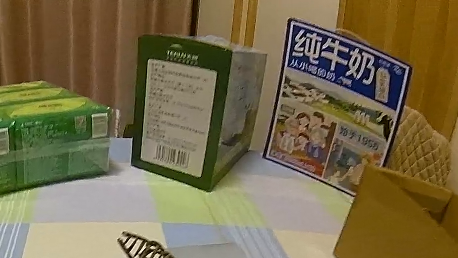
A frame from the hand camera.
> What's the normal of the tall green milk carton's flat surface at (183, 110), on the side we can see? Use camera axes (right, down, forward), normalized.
(-0.25, 0.19, -0.95)
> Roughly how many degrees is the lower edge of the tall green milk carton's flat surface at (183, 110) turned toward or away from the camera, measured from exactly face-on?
Away from the camera by 10°.
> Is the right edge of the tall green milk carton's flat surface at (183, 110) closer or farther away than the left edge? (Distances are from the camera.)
Closer.
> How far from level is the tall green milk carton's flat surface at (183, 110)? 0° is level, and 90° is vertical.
90°.
